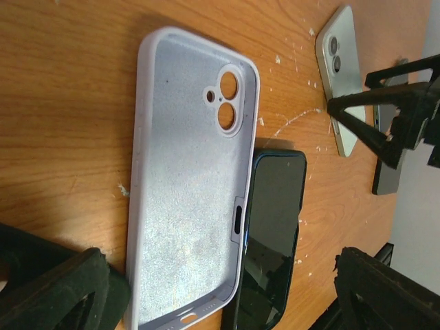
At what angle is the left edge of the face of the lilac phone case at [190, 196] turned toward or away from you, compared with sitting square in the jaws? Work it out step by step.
Normal (right, down, forward): (0.71, 0.13, -0.70)
Line between the fingertips: (1.00, -0.01, -0.01)
Result: toward me by 45 degrees
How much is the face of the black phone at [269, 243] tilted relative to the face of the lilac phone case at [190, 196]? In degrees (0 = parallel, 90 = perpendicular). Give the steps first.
Normal (right, down, forward): (0.71, 0.16, -0.69)
Other normal: (0.71, 0.13, -0.70)
Result: 2 degrees
